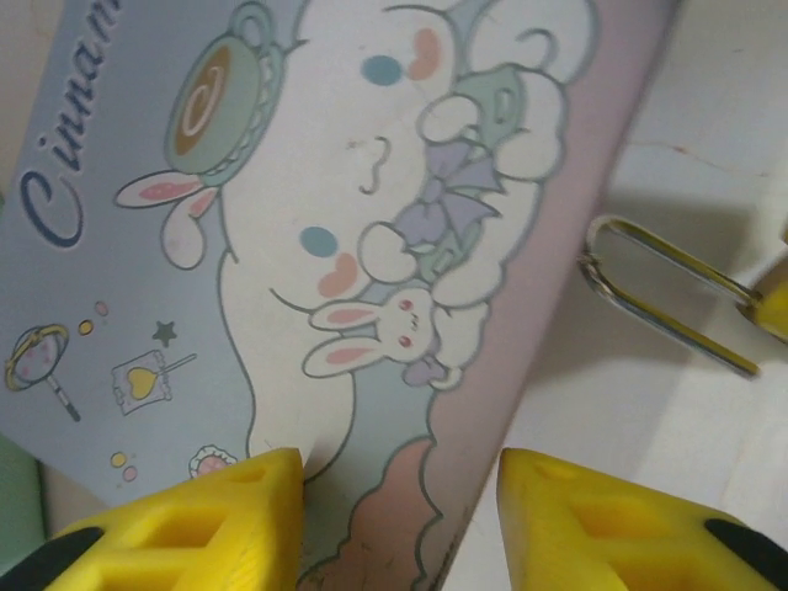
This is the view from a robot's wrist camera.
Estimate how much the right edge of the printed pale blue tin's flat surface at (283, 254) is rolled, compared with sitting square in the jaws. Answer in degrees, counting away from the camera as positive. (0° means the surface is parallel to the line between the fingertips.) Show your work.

Normal (right, down, forward): (-0.36, -0.02, -0.93)
Line between the fingertips: (1.00, -0.01, -0.02)
Result: -20

